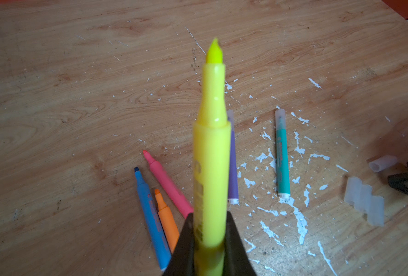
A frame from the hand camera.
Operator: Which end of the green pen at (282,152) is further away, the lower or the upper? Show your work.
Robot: Ends: upper (279,109); lower (284,198)
Axis, lower to upper (right, down, forward): x=0.15, y=-0.92, z=0.36
Result: the upper end
